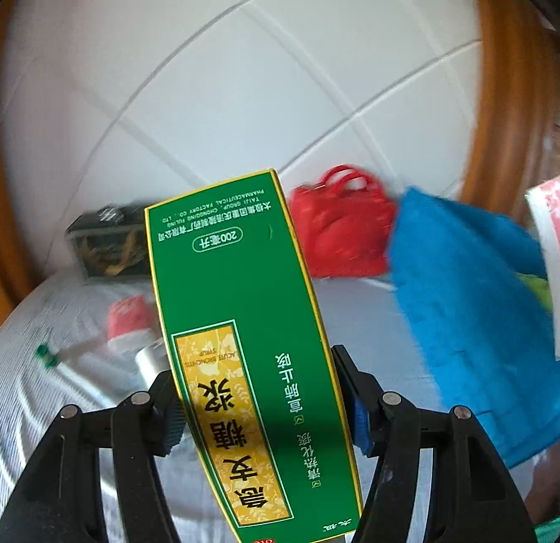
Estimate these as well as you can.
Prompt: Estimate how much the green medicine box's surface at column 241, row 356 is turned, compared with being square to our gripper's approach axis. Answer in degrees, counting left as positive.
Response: 3

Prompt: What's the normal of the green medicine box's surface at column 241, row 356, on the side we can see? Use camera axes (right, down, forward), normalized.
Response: (0.04, -0.26, -0.96)

